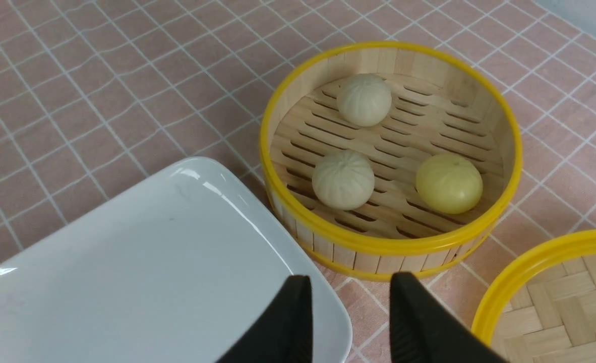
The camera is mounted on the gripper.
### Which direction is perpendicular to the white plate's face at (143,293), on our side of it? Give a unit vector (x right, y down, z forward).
(-0.05, -0.54, -0.84)

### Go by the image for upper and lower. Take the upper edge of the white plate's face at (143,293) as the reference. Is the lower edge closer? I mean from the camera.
Yes.

